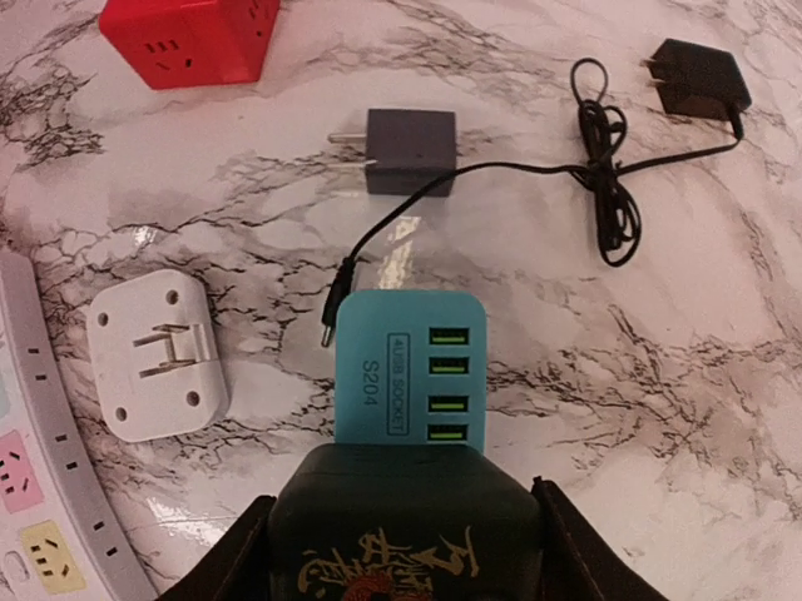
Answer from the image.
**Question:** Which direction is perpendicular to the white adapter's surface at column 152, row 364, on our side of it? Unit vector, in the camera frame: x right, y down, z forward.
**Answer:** (0.03, -0.12, -0.99)

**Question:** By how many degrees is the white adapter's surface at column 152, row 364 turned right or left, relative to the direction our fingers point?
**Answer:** 0°

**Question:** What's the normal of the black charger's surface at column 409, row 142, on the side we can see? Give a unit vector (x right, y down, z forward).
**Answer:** (0.01, -0.11, -0.99)

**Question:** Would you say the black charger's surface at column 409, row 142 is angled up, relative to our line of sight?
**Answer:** Yep

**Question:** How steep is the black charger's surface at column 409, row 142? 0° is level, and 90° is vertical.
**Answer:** 0°

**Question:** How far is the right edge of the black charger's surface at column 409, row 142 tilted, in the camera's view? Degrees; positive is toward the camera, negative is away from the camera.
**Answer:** -2

